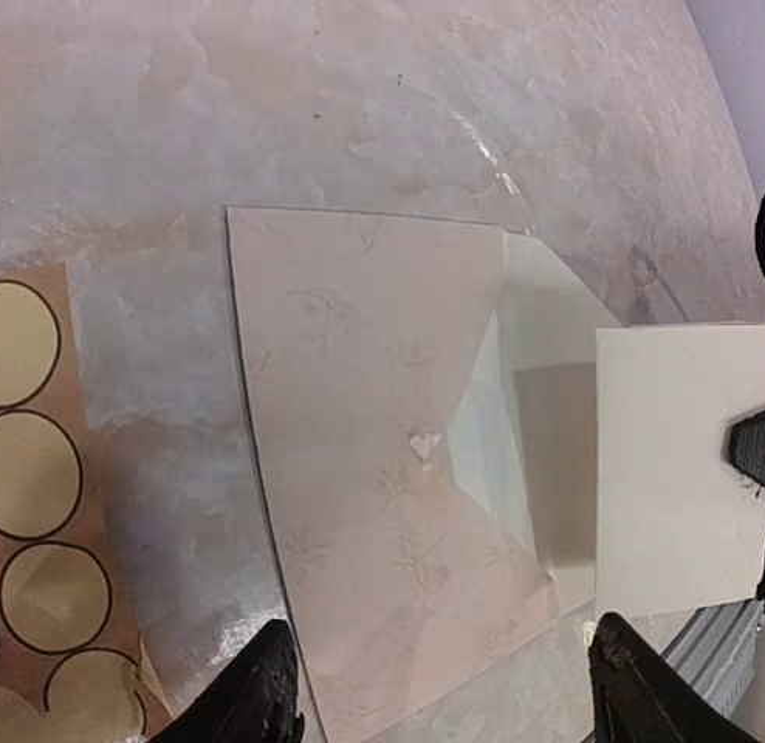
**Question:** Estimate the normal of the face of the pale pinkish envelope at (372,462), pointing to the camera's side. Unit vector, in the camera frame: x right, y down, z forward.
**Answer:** x=0.58, y=-0.12, z=-0.81

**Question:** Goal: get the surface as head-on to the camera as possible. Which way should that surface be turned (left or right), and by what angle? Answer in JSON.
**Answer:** {"turn": "left", "degrees": 34}

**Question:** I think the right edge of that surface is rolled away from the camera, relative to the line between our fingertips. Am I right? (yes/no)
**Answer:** Yes.

